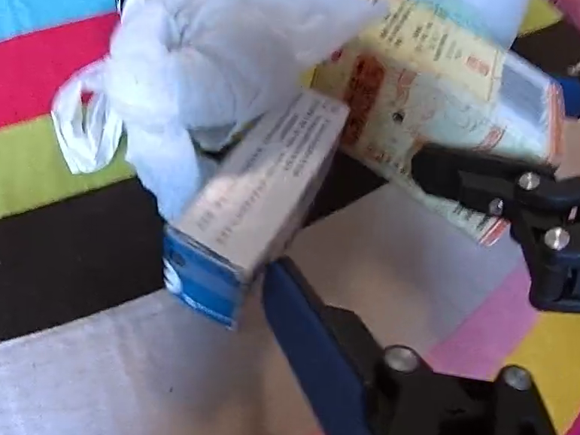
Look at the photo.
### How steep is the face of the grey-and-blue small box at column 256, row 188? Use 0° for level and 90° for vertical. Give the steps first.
Normal (right, down, forward): (0.27, -0.52, -0.81)
Up: (0.24, -0.56, -0.79)
Result: 4°

